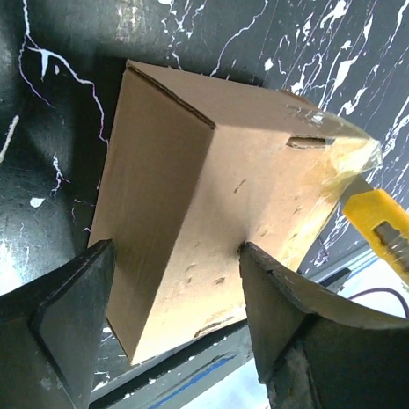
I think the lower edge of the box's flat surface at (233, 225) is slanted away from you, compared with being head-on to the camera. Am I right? yes
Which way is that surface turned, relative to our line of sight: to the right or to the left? right
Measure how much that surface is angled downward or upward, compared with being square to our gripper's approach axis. 10 deg up
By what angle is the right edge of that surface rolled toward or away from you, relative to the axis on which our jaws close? 33 deg away
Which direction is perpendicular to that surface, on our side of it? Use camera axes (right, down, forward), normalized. [0.58, 0.55, -0.60]
